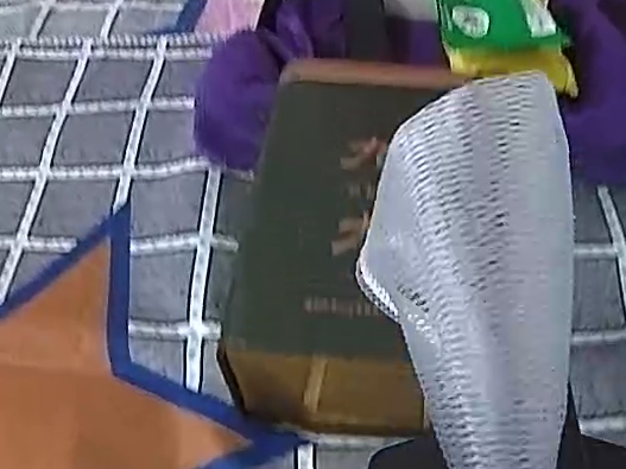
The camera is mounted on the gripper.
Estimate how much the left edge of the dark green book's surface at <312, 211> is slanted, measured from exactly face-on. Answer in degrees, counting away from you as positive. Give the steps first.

Normal (right, down, forward): (-0.10, -0.59, -0.80)
Result: 7

